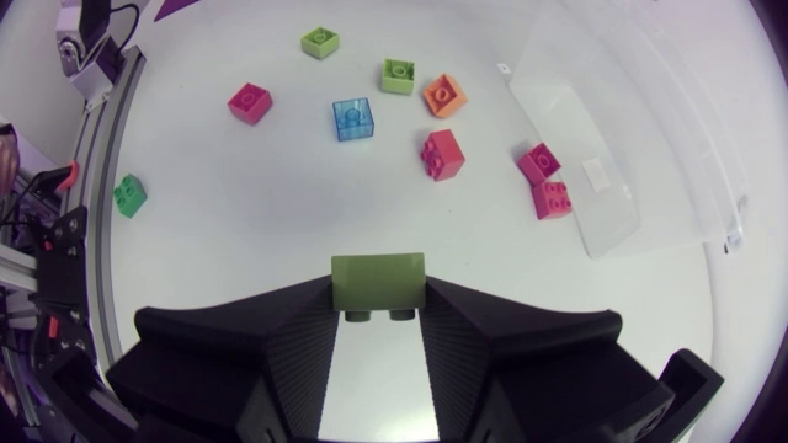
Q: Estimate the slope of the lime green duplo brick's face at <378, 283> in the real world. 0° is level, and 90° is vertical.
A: 20°
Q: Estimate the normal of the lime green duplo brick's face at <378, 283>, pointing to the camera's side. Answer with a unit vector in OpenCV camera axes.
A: (0.01, 0.04, -1.00)
